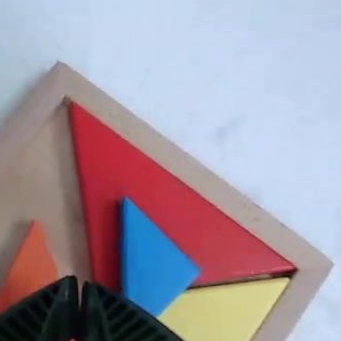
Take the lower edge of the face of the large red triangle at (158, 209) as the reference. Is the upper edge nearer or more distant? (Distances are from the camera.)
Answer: More distant.
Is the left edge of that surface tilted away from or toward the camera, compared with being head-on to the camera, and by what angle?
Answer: Toward the camera by 13 degrees.
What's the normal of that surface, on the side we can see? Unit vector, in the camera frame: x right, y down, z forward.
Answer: (0.24, -0.27, -0.93)
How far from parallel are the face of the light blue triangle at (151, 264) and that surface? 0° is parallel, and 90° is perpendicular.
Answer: 4 degrees.
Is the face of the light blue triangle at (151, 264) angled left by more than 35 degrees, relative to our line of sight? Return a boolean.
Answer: False
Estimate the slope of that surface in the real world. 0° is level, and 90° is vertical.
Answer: 4 degrees.
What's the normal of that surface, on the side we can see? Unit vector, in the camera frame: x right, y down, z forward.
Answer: (0.31, -0.29, -0.91)
